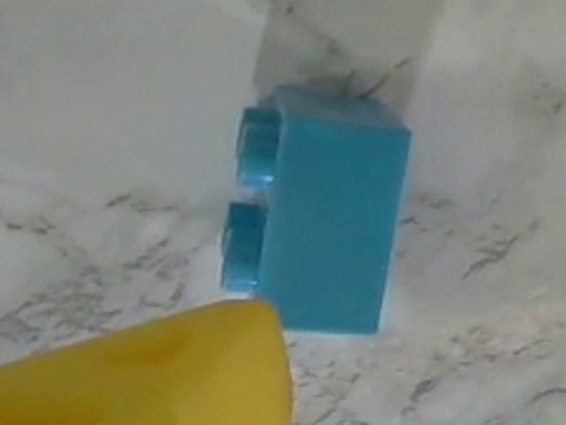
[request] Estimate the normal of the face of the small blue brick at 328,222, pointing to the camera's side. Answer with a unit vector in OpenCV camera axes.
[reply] [0.04, 0.26, -0.97]
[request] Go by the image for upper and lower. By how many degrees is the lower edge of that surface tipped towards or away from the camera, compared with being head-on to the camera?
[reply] away from the camera by 15 degrees
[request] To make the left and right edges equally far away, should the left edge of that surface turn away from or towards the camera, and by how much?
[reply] turn it away from the camera by 5 degrees
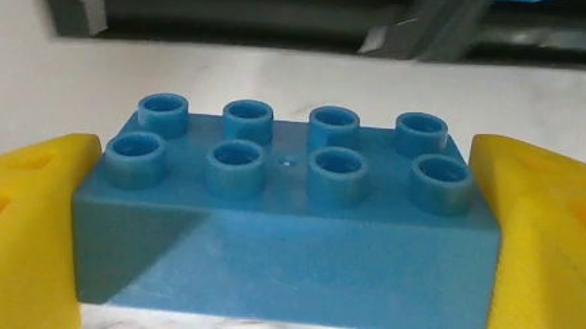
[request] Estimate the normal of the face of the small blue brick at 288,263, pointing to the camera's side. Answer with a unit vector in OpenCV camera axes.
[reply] [-0.04, 0.47, -0.88]
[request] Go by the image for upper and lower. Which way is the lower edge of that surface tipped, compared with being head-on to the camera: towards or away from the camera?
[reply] away from the camera
